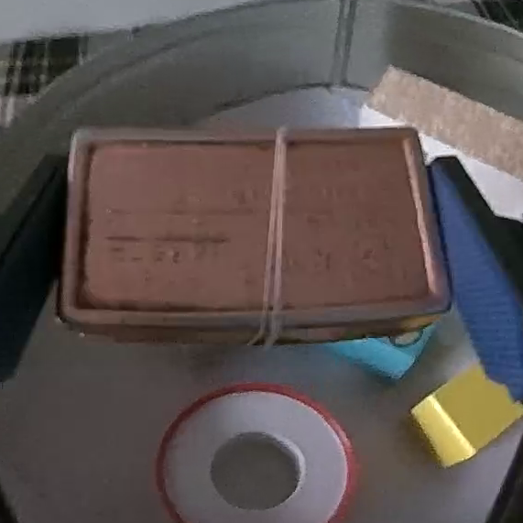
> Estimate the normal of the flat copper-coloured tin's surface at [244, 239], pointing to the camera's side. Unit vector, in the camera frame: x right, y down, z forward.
[0.05, -0.27, -0.96]
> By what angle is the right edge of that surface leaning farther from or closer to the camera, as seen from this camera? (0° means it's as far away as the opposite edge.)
1° farther
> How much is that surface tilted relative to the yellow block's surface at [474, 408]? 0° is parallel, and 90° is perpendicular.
9°
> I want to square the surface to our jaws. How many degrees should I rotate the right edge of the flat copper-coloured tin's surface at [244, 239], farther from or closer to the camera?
Turn it 1° closer to the camera
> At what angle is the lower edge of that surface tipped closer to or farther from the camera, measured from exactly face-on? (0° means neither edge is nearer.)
18° closer
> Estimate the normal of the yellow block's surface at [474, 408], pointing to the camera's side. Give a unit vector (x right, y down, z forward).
[0.04, -0.41, -0.91]
